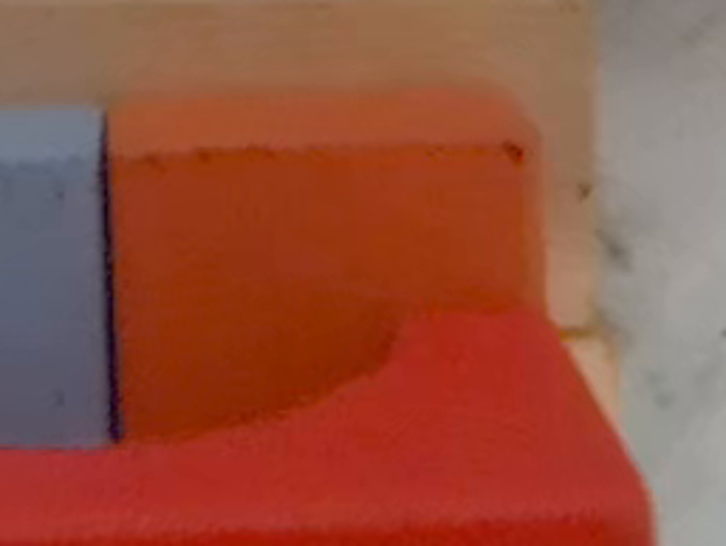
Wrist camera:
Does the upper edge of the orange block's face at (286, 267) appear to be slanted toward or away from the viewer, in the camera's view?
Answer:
Toward.
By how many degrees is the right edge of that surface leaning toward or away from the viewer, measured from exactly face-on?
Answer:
Away by 1°.
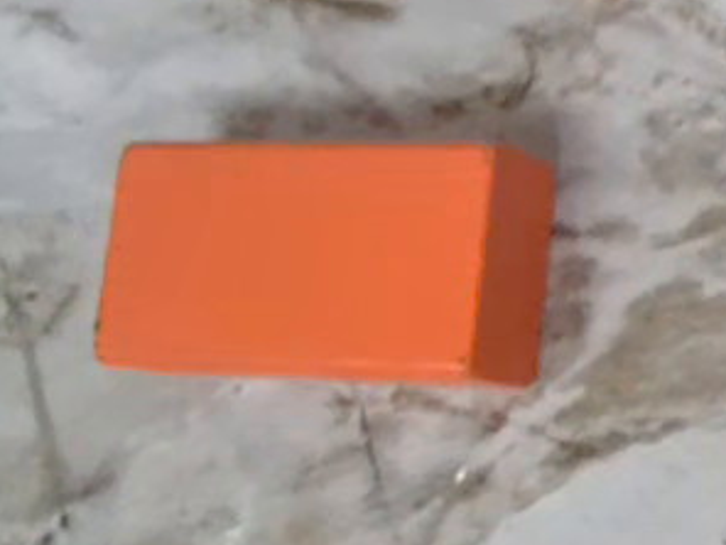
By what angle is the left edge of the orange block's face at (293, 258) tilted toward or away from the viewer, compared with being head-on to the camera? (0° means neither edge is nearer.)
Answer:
Away by 40°.
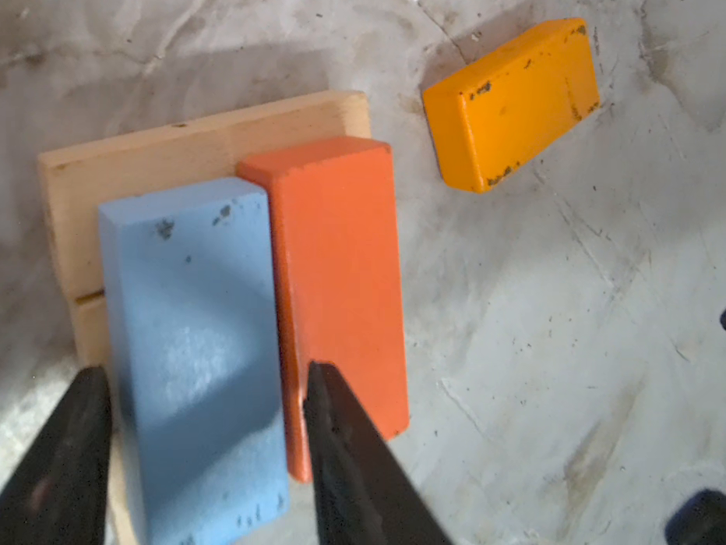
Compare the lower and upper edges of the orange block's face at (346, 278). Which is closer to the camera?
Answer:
Upper.
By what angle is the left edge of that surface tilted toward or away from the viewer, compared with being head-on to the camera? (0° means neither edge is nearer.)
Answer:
Toward by 40°.
